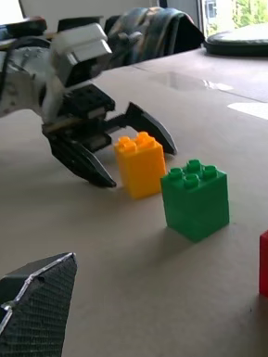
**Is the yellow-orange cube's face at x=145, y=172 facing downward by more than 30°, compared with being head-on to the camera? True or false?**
False

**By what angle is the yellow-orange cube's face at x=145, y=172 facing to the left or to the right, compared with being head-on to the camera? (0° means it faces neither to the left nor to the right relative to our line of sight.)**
Right by 19°

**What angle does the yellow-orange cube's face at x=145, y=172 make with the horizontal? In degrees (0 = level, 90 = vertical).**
88°

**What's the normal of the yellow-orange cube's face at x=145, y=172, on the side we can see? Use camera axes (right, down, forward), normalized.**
x=0.28, y=0.34, z=-0.90

